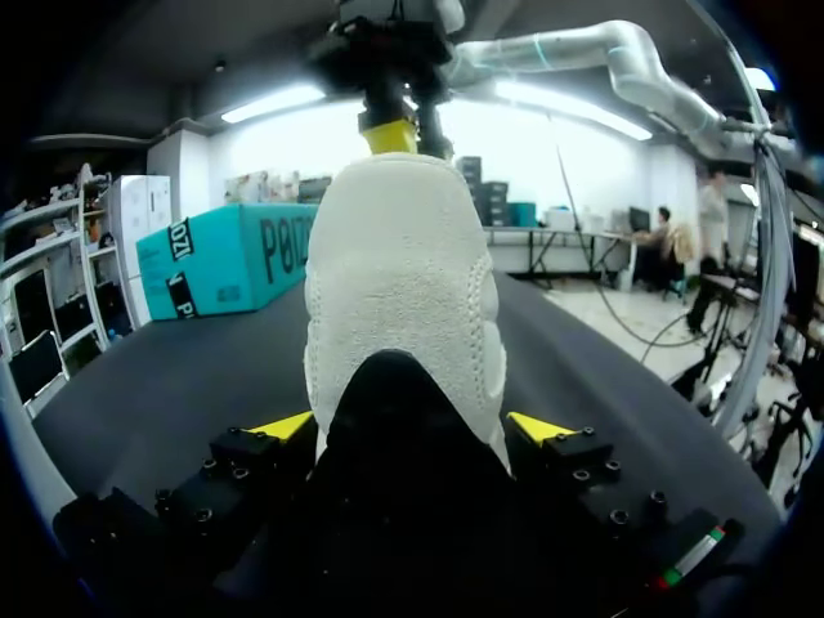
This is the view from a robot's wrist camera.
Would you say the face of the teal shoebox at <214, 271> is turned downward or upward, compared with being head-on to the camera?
downward

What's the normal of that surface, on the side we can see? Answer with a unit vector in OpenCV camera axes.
(0.05, 0.35, -0.94)

